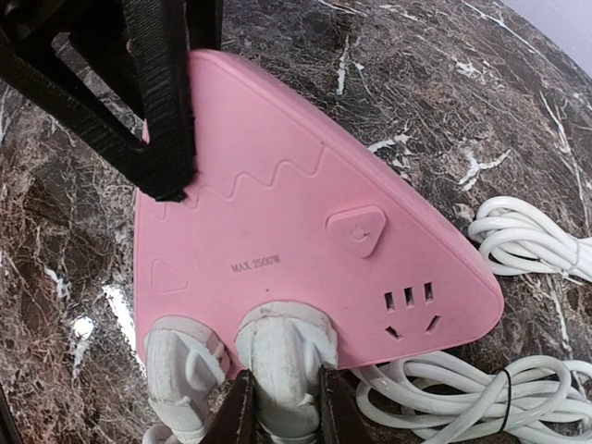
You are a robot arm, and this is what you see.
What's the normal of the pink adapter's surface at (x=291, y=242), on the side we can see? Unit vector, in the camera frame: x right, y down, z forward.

x=-0.10, y=0.37, z=-0.92

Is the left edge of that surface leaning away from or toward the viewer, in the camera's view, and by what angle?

Away by 7 degrees.

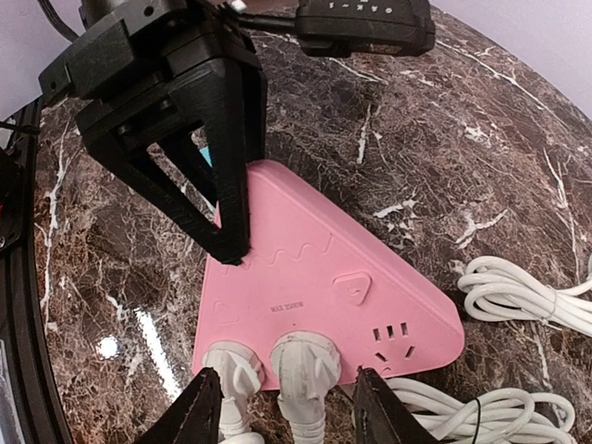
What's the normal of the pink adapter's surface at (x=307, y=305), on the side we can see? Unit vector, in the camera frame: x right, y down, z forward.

x=-0.18, y=0.26, z=-0.95

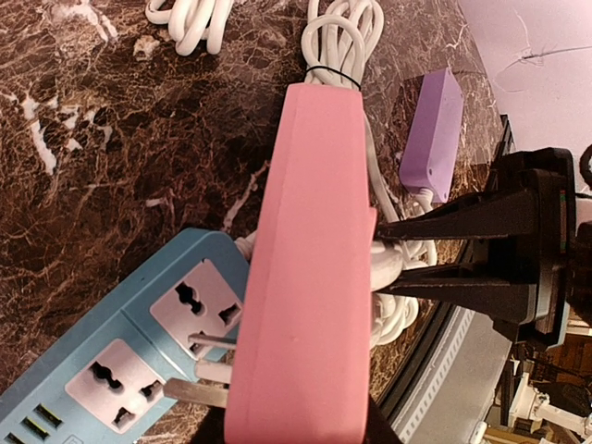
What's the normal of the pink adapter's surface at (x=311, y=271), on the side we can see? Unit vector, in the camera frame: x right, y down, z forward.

x=0.01, y=-0.55, z=-0.83

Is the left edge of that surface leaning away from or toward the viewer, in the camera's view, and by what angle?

Toward by 3 degrees.

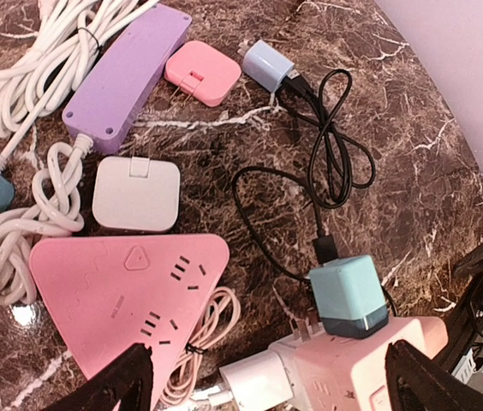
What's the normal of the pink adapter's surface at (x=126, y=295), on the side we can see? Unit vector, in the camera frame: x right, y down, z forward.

x=0.46, y=-0.17, z=-0.87

